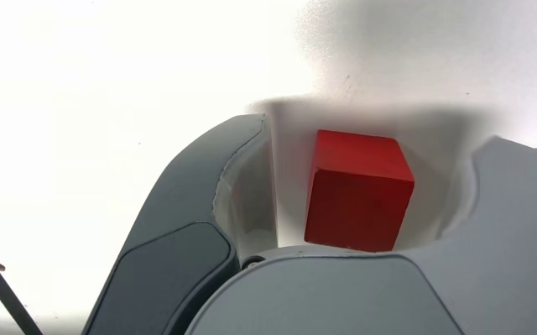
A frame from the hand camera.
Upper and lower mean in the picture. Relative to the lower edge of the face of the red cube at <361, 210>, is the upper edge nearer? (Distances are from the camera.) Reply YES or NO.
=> YES
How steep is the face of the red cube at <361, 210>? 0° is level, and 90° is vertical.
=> 1 deg.
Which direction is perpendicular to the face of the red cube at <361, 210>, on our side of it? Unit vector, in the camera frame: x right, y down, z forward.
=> [-0.13, 0.50, -0.85]
